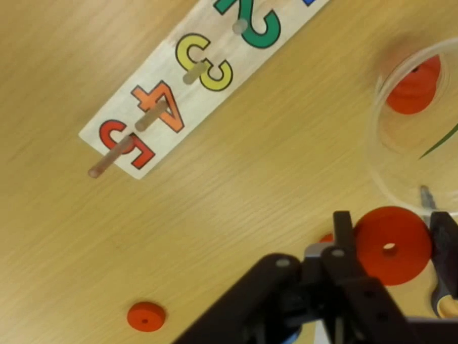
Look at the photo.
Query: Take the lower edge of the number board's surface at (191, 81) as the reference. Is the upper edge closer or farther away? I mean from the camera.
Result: closer
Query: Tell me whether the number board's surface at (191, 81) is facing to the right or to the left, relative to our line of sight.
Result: to the left
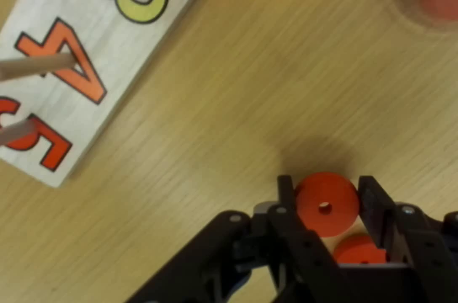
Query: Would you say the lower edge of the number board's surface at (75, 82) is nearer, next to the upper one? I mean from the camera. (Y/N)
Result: N
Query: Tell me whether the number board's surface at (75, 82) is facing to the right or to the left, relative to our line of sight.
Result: to the left
